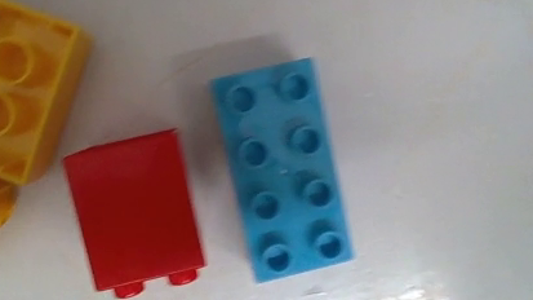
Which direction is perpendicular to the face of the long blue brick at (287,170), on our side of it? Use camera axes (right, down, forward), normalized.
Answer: x=0.16, y=0.08, z=-0.98
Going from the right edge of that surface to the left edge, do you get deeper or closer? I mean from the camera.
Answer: Closer
